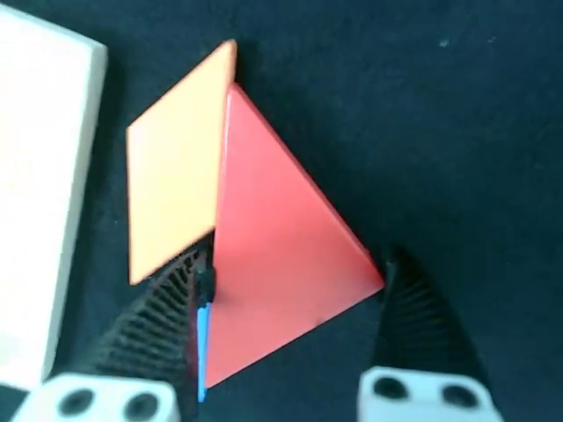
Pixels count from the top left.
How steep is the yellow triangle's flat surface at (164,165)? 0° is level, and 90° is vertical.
13 deg

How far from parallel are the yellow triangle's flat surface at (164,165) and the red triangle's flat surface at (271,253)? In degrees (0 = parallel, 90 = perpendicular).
9 deg

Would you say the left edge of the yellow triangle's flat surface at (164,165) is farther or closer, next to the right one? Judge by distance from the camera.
farther

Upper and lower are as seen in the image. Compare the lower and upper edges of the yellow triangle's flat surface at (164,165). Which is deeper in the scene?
lower

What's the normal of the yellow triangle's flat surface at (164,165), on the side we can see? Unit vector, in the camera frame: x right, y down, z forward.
(-0.19, 0.37, -0.91)

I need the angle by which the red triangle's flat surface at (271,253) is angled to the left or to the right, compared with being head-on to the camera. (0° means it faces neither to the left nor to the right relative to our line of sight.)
5 deg left

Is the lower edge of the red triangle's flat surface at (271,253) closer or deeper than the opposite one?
deeper

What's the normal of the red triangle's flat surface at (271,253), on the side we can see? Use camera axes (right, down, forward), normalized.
(-0.05, 0.41, -0.91)

